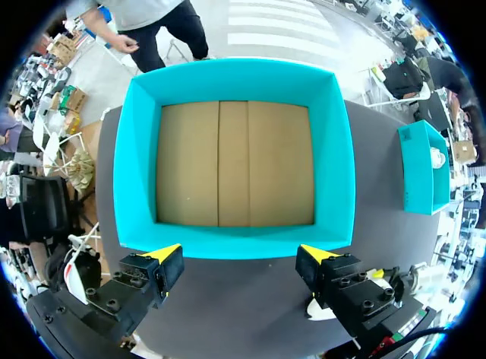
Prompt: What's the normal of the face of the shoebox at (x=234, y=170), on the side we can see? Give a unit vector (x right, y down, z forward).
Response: (0.03, -0.04, -1.00)

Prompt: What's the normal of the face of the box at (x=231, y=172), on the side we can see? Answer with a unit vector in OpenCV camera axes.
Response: (0.03, -0.04, -1.00)

